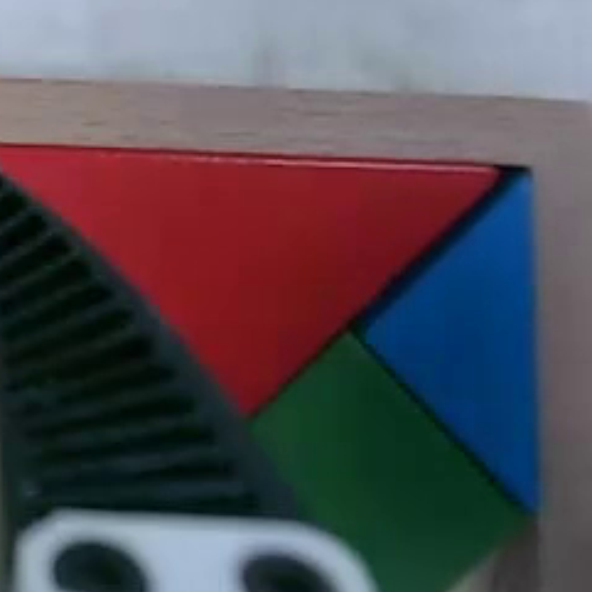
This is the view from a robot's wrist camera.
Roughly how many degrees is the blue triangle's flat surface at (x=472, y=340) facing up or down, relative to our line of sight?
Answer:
9° down
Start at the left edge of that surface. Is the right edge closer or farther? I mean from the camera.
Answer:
Farther
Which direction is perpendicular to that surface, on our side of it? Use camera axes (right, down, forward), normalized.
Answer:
(0.39, 0.12, -0.91)
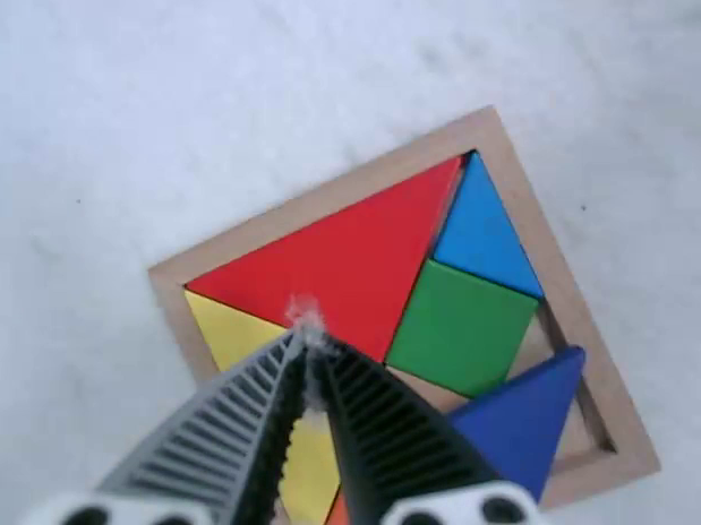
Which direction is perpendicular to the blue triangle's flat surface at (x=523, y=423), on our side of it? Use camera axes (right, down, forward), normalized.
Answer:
(0.05, 0.11, -0.99)
